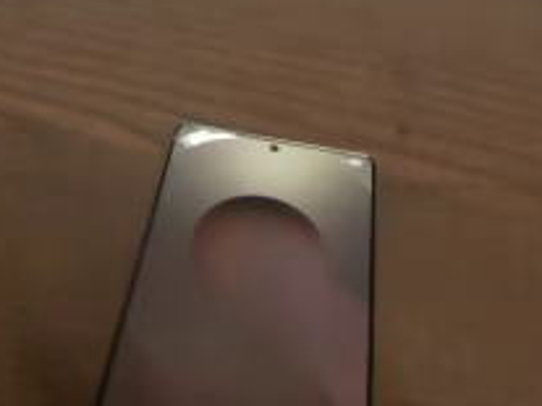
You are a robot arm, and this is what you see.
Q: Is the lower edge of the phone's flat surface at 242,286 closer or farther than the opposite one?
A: closer
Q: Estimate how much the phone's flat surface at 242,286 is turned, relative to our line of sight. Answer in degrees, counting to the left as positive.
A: -9
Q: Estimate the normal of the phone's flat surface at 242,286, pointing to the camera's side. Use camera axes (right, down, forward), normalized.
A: x=0.15, y=-0.63, z=-0.76
